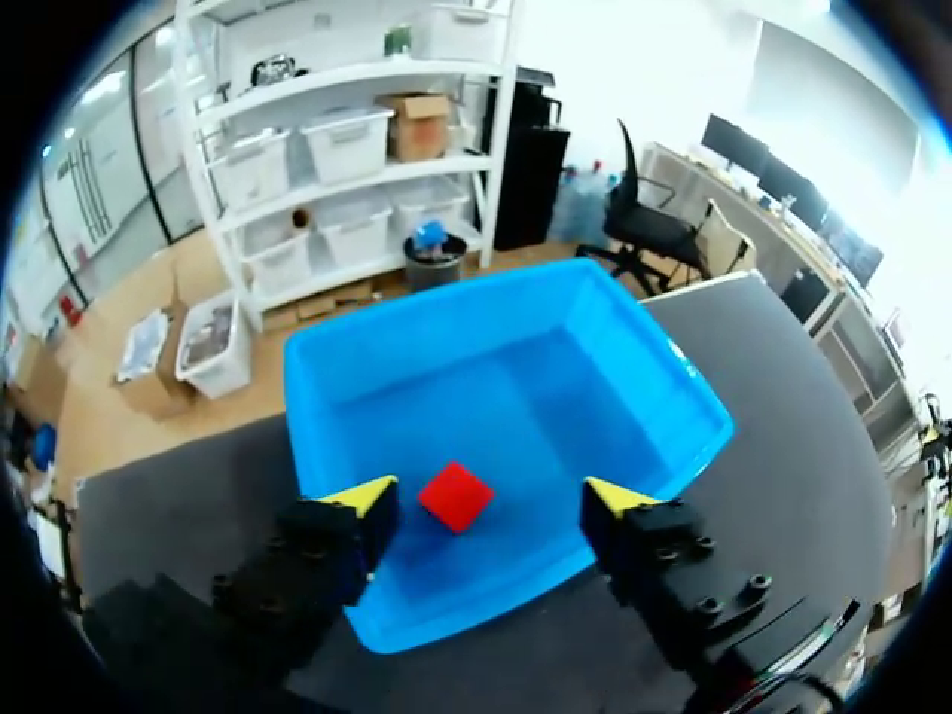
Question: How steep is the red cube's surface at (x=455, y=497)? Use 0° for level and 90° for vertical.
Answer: 3 deg

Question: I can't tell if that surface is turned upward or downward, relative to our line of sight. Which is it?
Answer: Upward

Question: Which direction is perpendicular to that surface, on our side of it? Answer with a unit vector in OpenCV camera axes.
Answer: x=0.05, y=-0.59, z=-0.81

